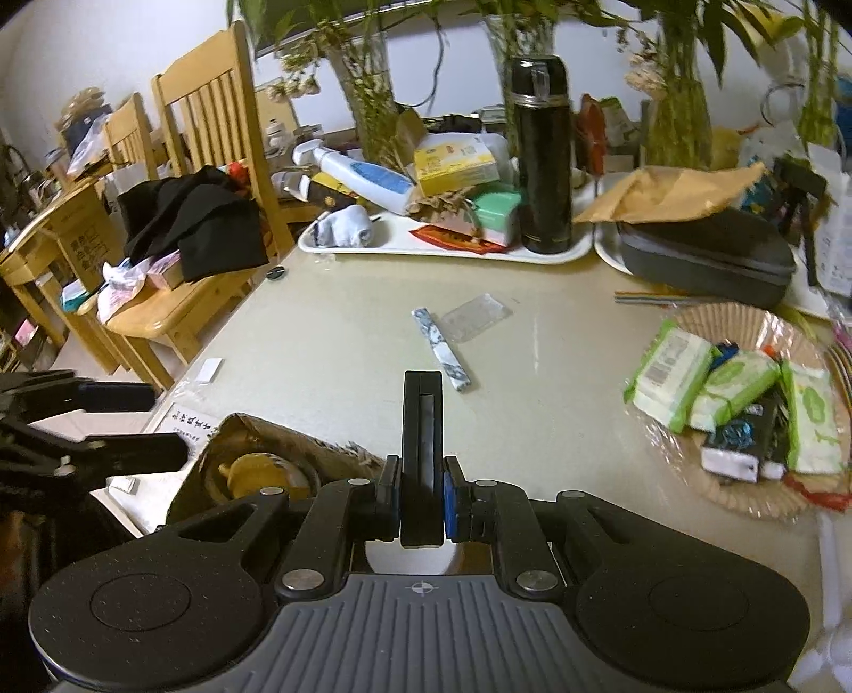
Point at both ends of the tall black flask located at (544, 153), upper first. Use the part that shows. (533, 55) and (549, 253)
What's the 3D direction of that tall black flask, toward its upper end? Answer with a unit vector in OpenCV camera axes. (-0.21, -0.66, -0.72)
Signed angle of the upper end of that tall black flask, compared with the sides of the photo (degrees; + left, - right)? 5
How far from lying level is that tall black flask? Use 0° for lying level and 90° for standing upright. 88 degrees
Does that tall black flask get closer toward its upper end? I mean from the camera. yes
